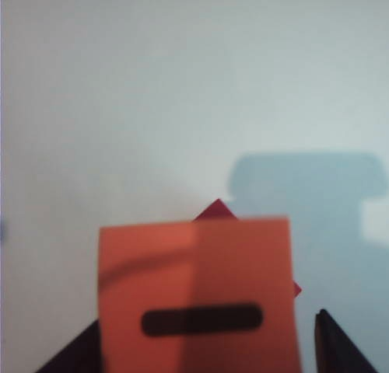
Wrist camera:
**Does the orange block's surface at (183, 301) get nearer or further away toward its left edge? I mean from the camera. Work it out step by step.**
Normal (right, down, forward): (-0.25, -0.17, -0.95)
Result: further away

